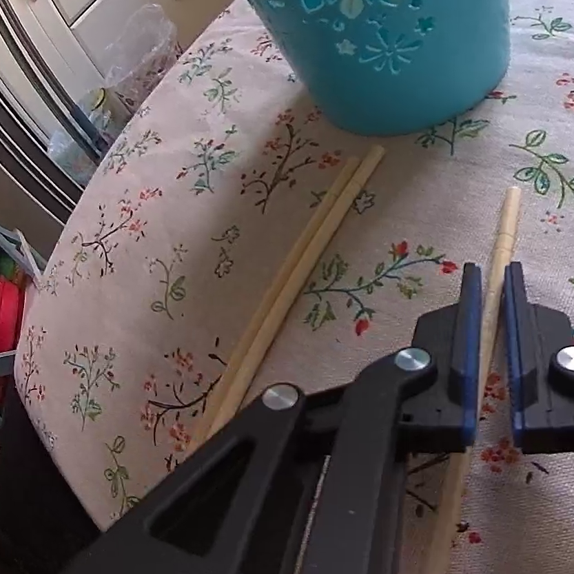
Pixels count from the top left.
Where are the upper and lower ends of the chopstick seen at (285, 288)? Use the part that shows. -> (377, 143) and (208, 438)
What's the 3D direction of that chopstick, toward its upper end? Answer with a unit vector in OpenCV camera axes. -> x=0.52, y=-0.85, z=0.09
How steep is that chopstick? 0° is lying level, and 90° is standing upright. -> 1 deg
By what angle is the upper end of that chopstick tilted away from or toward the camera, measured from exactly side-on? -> Away by 6 deg
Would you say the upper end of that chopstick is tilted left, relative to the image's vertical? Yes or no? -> No
